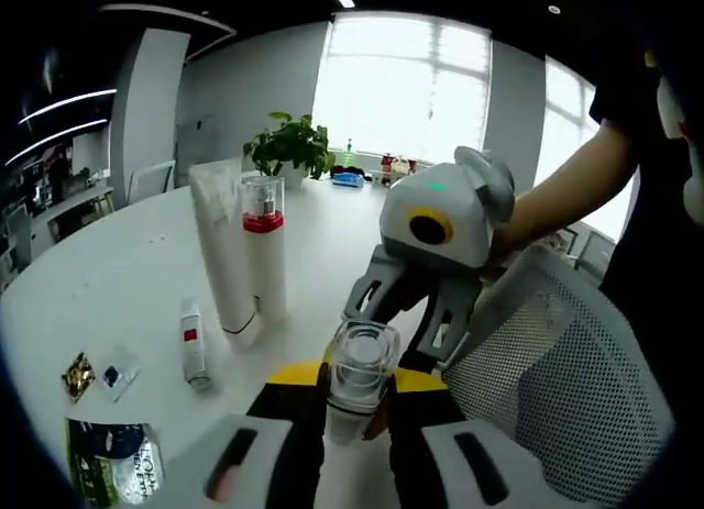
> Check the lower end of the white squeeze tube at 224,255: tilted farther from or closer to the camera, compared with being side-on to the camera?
farther from the camera
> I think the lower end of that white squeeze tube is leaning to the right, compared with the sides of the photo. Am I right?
yep
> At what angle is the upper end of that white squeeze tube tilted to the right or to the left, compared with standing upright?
1° to the left
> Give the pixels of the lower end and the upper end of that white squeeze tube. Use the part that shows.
247,346 and 216,162
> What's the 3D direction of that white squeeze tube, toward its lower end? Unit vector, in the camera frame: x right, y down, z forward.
[-0.08, 0.90, 0.43]
